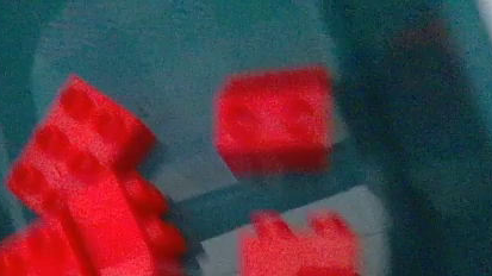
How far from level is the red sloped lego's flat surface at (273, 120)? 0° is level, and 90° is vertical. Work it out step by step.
Normal (right, down, forward): (-0.17, -0.31, -0.94)
Up: (-0.14, -0.34, -0.93)
Result: 2 deg
